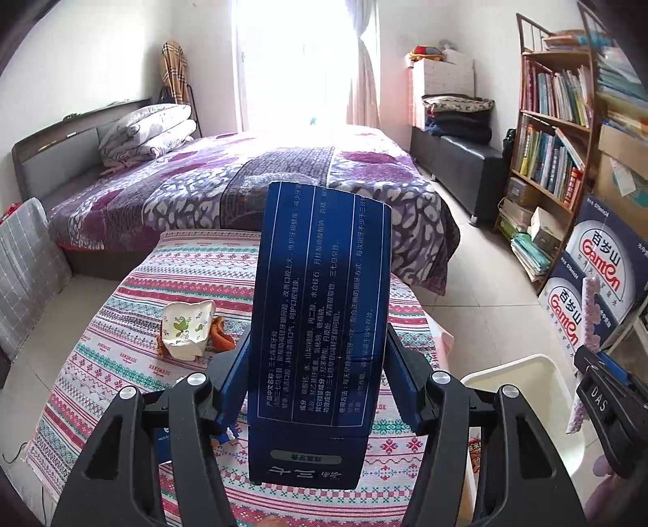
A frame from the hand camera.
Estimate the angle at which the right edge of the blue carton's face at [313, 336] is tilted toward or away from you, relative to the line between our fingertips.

Away from me by 2 deg.

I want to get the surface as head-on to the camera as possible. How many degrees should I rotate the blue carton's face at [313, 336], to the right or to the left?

Turn it to the left by 2 deg.

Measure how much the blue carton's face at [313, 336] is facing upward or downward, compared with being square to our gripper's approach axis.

Upward by 23 deg.

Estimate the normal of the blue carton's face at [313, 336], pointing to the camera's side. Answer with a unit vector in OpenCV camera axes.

(0.07, -0.15, -0.99)

